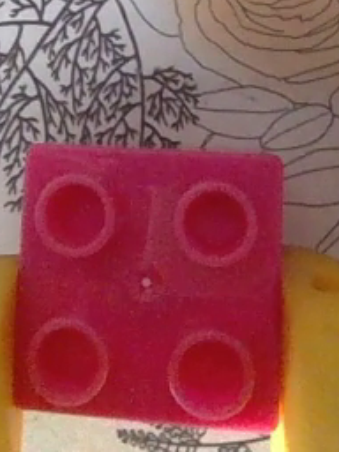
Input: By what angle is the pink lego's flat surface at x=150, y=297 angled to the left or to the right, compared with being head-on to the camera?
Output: to the left by 6 degrees
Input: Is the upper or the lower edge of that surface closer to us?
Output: the upper edge
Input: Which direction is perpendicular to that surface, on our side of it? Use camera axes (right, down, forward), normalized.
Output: (-0.08, 0.09, -0.99)
